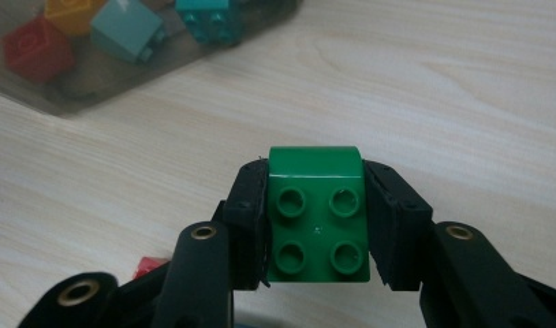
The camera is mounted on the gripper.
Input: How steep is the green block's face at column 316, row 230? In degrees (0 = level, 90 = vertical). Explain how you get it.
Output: Normal (right, down, forward): [-0.08, -0.13, -0.99]
Up: [-0.15, -0.34, -0.93]
Result: 13°.
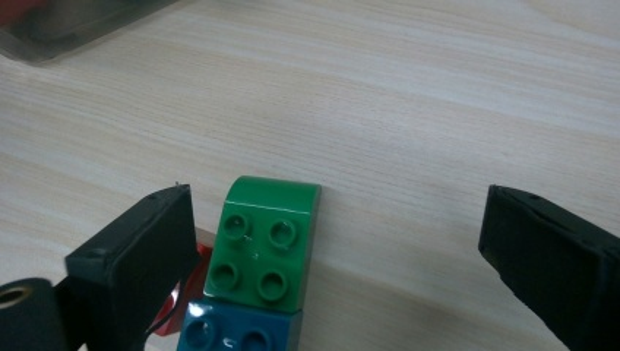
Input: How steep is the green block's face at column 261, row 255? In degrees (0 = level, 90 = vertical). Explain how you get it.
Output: Normal (right, down, forward): [-0.04, -0.38, -0.93]
Up: [-0.12, -0.31, -0.94]
Result: 6°.
